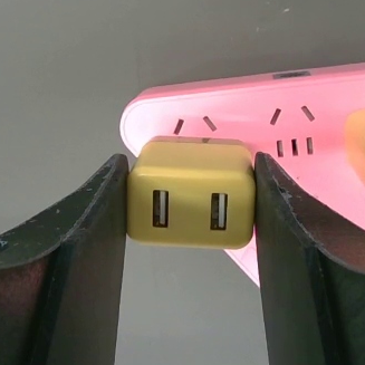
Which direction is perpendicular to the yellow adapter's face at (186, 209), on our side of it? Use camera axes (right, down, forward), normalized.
x=-0.08, y=0.29, z=-0.95
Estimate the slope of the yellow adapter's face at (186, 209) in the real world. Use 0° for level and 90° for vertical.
15 degrees.
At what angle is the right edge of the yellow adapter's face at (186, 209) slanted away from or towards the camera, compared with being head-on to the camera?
4 degrees towards.
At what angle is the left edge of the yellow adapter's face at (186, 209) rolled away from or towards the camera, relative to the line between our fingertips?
3 degrees away.
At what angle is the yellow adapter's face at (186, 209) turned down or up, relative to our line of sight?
21 degrees down.
